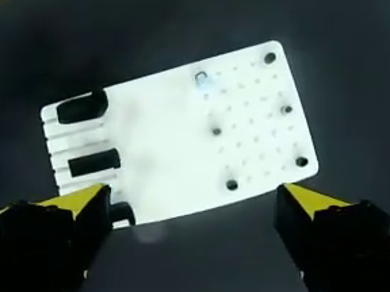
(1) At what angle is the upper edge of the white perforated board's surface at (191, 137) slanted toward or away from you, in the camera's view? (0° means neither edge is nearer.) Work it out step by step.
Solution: Normal (right, down, forward): [-0.04, 0.04, -1.00]
Result: 1 degree toward me.
